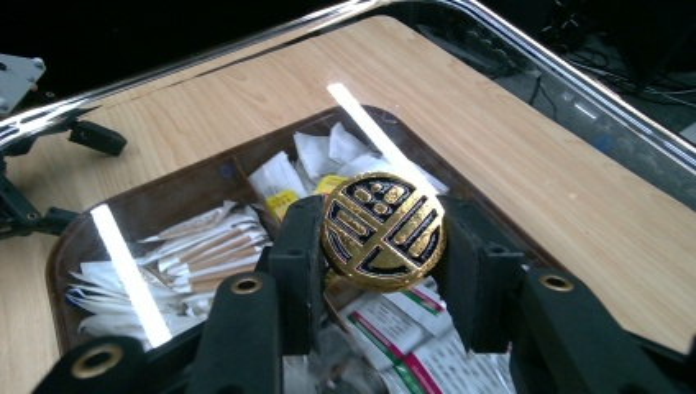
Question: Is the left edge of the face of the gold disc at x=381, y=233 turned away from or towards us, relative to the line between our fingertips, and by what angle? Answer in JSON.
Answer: {"direction": "away", "degrees": 3}

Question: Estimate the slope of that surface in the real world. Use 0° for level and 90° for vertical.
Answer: 7 degrees

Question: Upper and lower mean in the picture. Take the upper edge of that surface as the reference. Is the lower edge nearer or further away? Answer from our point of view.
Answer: nearer

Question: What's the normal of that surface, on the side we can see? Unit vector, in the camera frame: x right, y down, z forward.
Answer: x=-0.04, y=-0.53, z=-0.85

